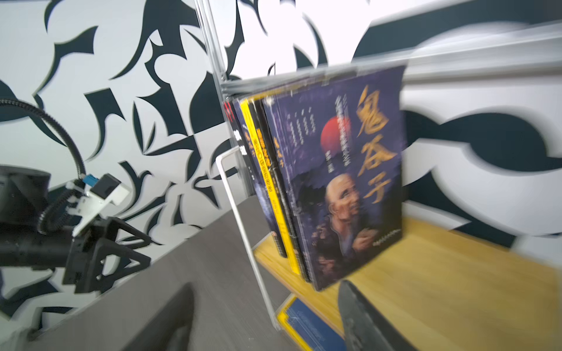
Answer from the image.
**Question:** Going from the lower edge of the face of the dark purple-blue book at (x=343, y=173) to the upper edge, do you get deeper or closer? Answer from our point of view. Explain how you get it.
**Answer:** Normal (right, down, forward): (0.42, 0.19, -0.89)
Result: Closer.

